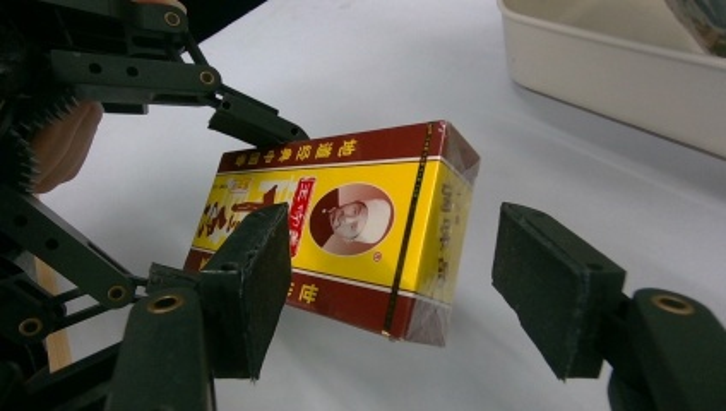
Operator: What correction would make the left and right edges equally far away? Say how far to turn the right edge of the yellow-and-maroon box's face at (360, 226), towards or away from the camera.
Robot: Turn it 42 degrees away from the camera.
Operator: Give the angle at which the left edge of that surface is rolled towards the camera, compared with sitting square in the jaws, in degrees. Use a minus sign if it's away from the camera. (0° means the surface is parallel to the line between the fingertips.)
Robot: -40
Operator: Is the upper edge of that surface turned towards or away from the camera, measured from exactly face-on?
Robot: Away from the camera.
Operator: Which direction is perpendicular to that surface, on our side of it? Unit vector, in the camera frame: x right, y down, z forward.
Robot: [-0.63, -0.33, -0.70]
